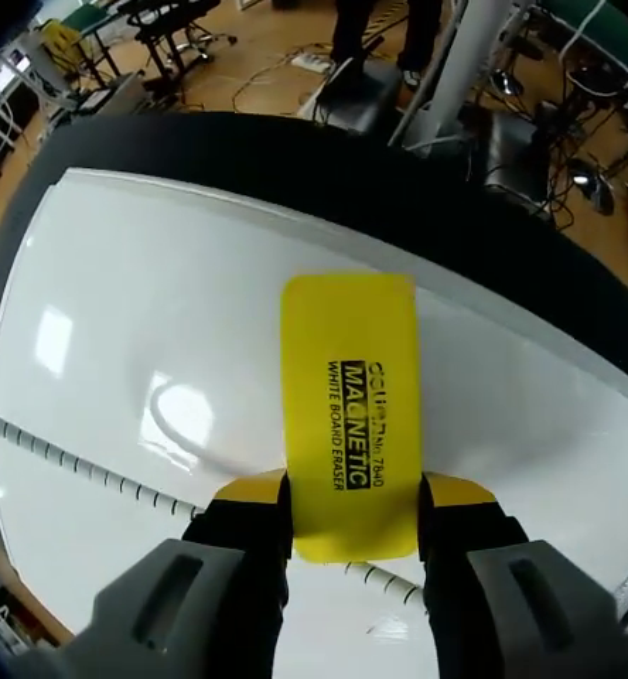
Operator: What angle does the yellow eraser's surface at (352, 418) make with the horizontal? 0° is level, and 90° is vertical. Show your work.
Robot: Normal (right, down, forward): [-0.09, -0.13, -0.99]
Up: [-0.08, -0.12, -0.99]
Result: 1 degree
